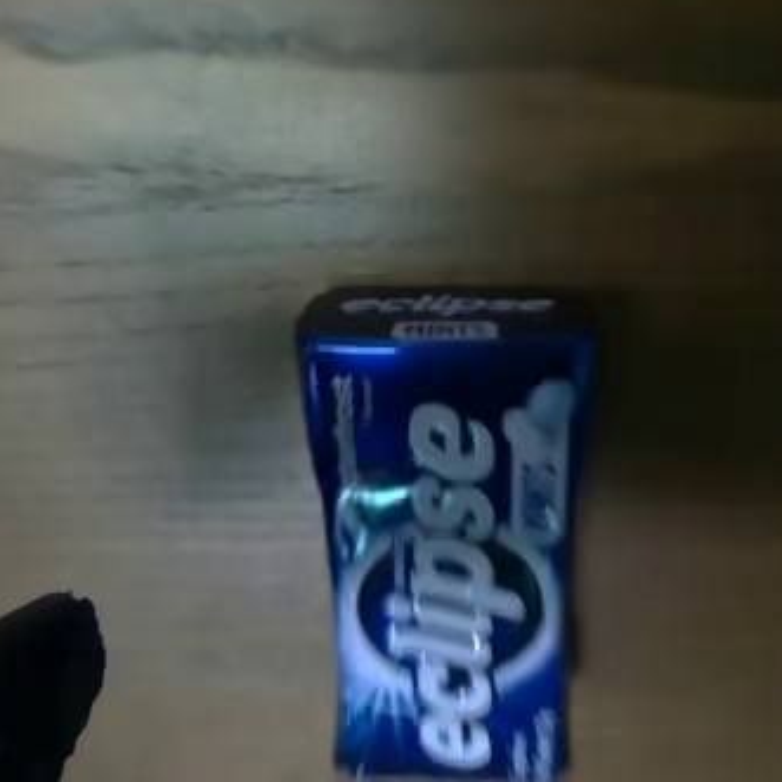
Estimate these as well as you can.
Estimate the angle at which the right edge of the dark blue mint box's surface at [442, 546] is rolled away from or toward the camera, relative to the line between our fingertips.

0°

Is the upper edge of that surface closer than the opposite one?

yes

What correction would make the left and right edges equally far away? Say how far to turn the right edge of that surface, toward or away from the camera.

turn it away from the camera by 3°

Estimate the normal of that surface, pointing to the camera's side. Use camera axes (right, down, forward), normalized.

x=-0.10, y=0.40, z=-0.91

